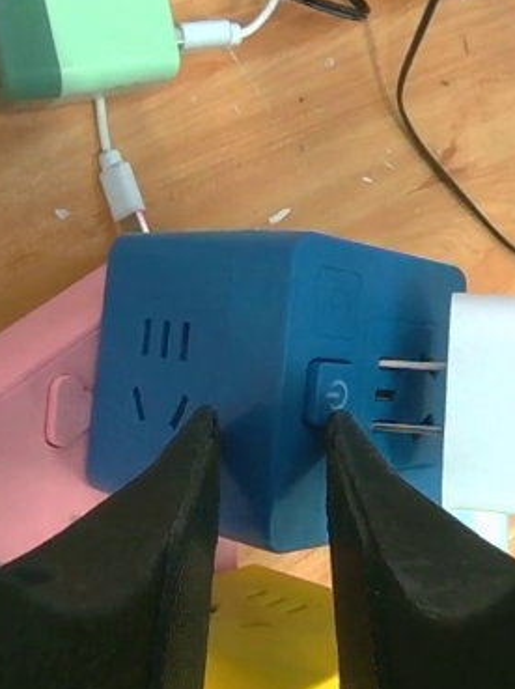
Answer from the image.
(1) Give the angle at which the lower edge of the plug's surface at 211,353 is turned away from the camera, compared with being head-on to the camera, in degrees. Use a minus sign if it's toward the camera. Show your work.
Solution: Normal (right, down, forward): (-0.67, -0.09, -0.73)
Result: -7
